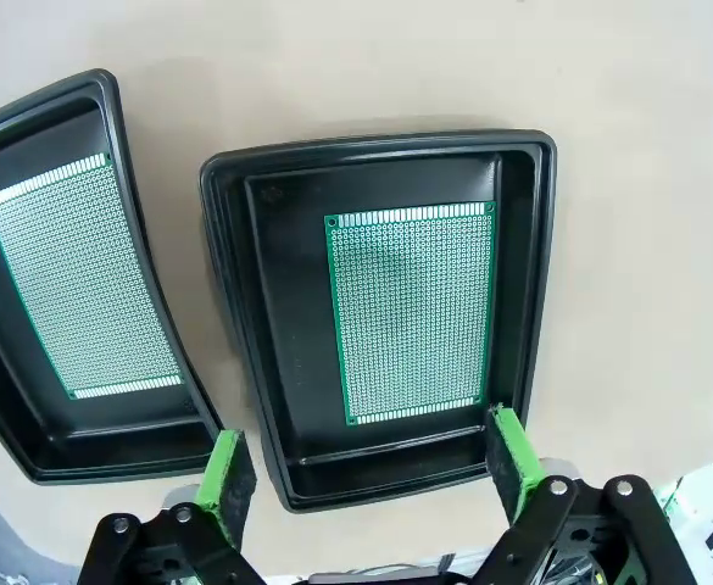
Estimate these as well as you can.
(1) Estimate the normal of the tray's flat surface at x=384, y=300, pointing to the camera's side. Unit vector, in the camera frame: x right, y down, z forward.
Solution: (0.16, 0.42, -0.89)
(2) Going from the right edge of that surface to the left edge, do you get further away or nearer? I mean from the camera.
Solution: Nearer.
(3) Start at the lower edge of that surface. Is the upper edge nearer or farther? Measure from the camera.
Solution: Nearer.
